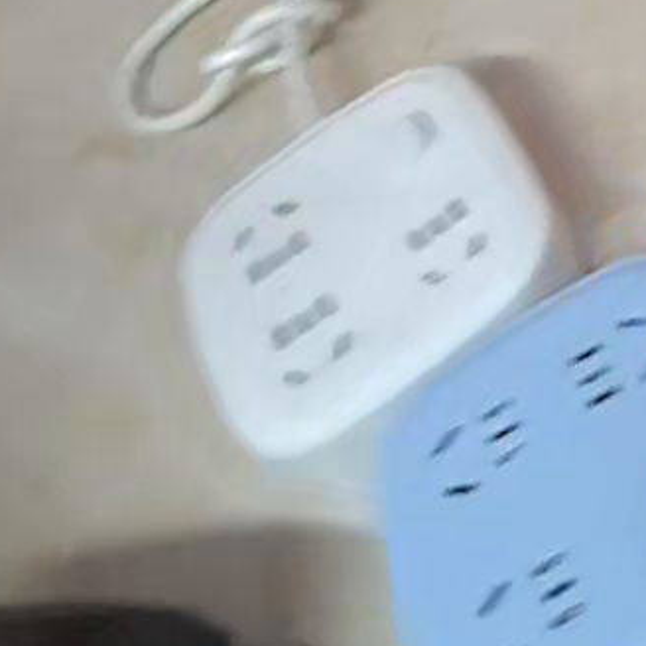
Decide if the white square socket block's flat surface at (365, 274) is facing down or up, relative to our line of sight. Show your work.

Normal (right, down, forward): [-0.51, -0.46, -0.72]
Result: up

